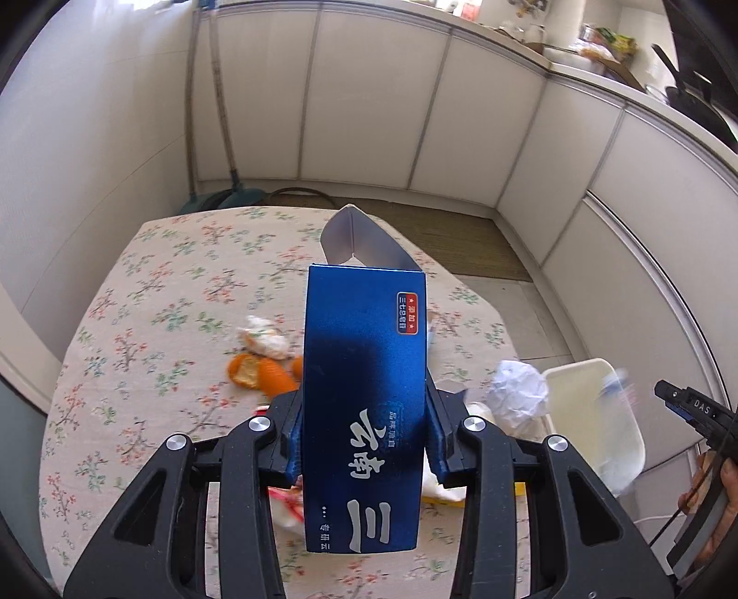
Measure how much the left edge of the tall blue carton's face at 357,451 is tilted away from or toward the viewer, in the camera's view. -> toward the viewer by 4 degrees
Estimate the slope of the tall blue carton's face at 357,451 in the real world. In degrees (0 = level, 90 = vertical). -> 28 degrees
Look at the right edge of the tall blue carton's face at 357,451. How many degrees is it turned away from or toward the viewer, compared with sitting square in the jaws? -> away from the viewer by 5 degrees
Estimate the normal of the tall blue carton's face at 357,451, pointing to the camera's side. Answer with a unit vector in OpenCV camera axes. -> (0.10, -0.23, -0.97)
